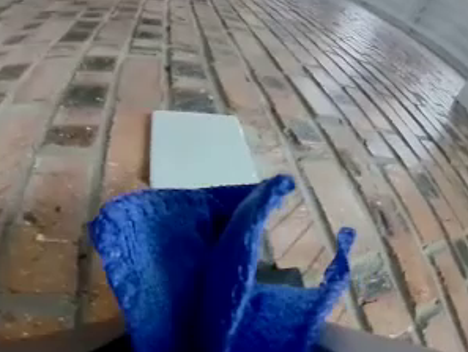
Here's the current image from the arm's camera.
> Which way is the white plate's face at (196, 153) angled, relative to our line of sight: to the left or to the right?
Right.
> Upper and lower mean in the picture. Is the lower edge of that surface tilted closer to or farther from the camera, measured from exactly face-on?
Closer.
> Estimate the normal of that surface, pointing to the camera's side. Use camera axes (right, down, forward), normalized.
(0.24, -0.62, -0.75)
